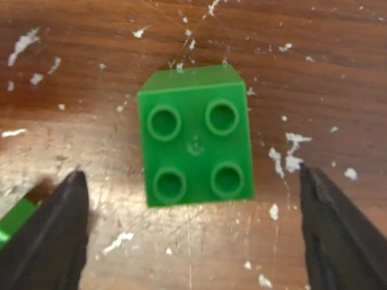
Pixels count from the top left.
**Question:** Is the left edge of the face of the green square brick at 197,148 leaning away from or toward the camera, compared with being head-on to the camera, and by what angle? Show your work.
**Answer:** Normal (right, down, forward): x=-0.02, y=0.31, z=-0.95
Result: 1° away from the camera

